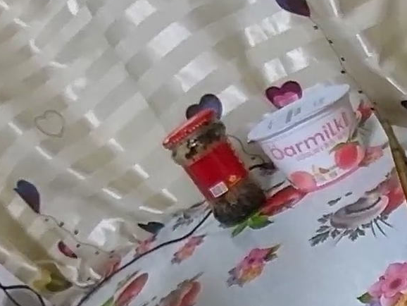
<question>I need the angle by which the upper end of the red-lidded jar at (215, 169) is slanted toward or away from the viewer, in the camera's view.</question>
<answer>Toward the viewer by 13°</answer>
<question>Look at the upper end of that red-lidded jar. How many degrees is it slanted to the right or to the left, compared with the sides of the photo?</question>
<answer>To the left by 31°</answer>
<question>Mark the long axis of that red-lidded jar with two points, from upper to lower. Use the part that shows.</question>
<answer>(186, 120) and (246, 218)</answer>
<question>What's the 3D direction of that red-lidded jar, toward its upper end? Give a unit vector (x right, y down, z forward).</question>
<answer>[-0.52, -0.83, -0.17]</answer>
